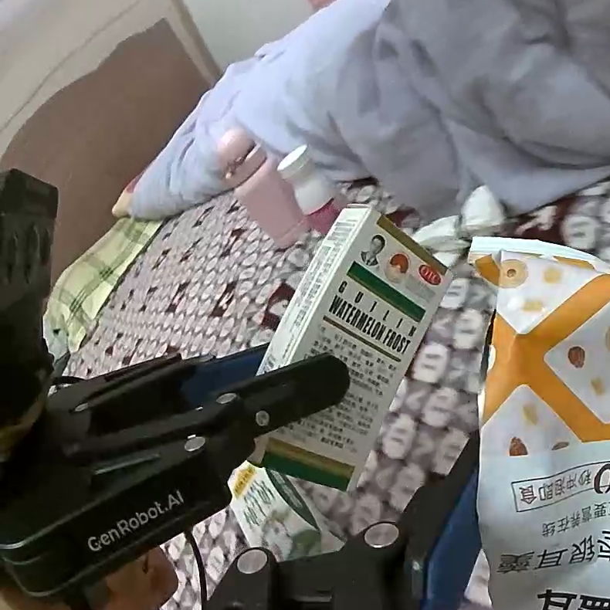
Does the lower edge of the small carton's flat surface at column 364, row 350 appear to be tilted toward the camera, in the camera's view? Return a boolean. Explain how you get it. Normal (right, down, forward): [0.36, 0.14, -0.92]
Result: false
